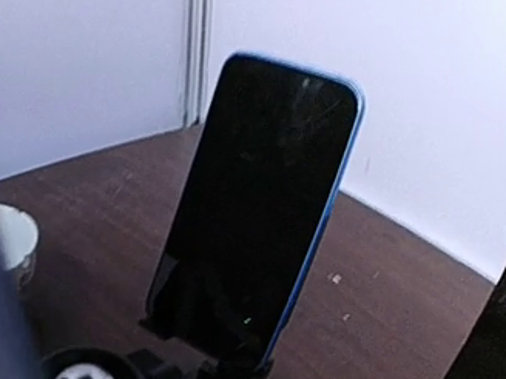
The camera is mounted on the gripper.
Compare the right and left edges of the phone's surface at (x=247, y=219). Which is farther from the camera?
the left edge
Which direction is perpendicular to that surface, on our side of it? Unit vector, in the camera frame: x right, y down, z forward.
x=-0.36, y=-0.07, z=-0.93
